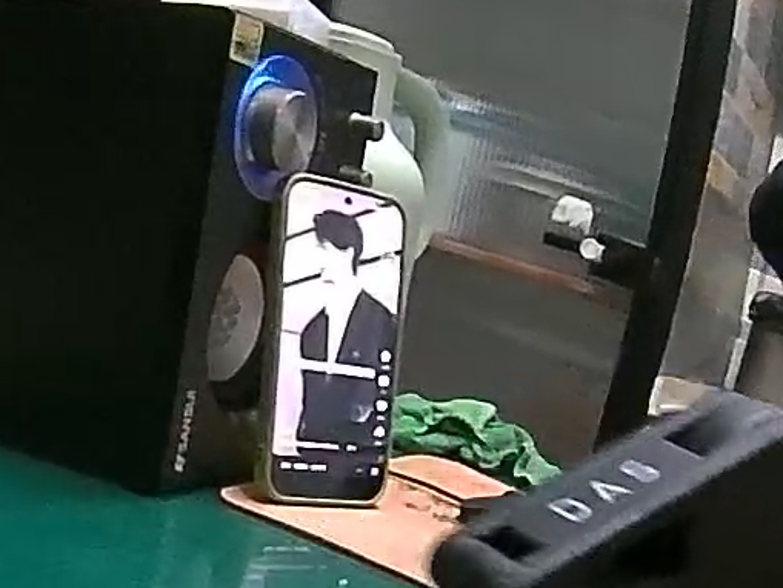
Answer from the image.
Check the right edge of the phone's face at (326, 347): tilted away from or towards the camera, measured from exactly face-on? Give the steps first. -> Normal (right, down, forward): x=0.71, y=0.01, z=-0.71
Result: away
